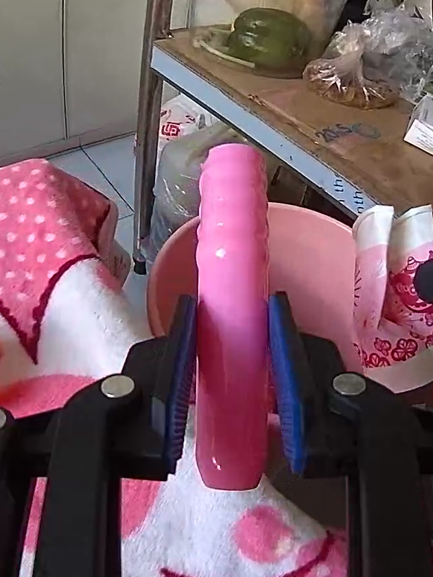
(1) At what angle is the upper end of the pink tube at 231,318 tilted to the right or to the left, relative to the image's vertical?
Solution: 2° to the right.
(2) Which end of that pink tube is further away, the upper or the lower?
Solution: The upper end.
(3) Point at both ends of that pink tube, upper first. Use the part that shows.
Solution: 236,144 and 227,489
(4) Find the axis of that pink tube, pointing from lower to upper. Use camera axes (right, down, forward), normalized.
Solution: [0.04, -0.96, 0.27]
